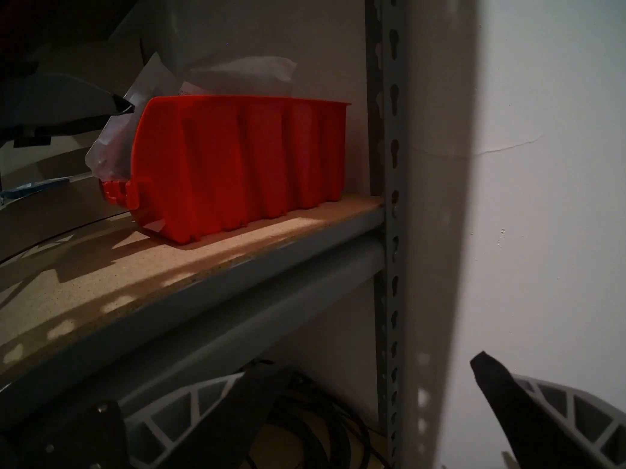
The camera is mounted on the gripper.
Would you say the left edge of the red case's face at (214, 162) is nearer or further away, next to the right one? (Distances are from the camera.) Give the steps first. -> Normal (right, down, forward): x=0.71, y=0.25, z=-0.65
Result: Nearer.
